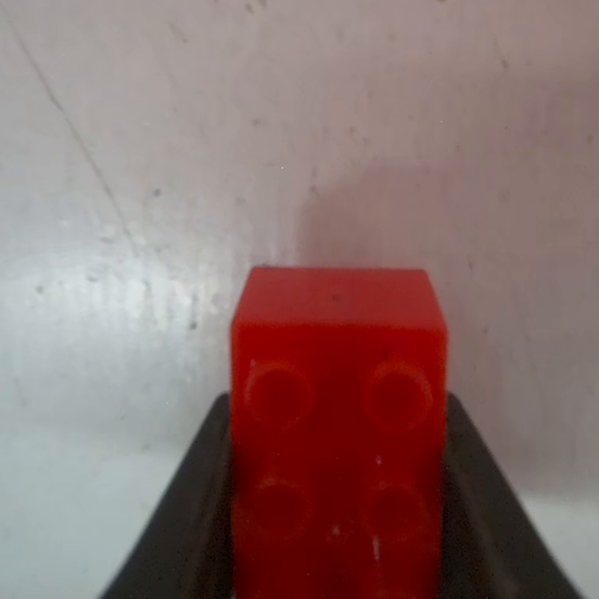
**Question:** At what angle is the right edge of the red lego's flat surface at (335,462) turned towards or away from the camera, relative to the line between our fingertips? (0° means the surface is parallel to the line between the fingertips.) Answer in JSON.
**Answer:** {"direction": "towards", "degrees": 1}

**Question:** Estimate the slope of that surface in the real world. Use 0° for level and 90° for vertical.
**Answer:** 6 deg

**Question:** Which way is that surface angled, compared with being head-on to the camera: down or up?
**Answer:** Down

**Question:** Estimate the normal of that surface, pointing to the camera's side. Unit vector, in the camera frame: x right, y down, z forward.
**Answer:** x=-0.05, y=0.34, z=-0.94

